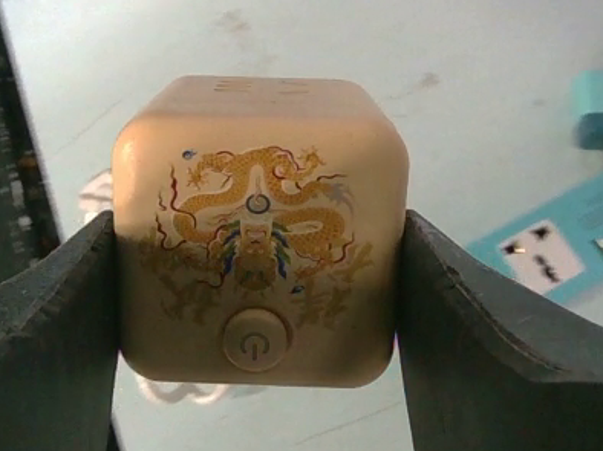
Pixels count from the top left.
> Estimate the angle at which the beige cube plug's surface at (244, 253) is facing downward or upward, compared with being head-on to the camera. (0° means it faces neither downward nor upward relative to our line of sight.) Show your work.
Normal (right, down, forward): (0.04, 0.35, -0.93)
Result: down by 23 degrees
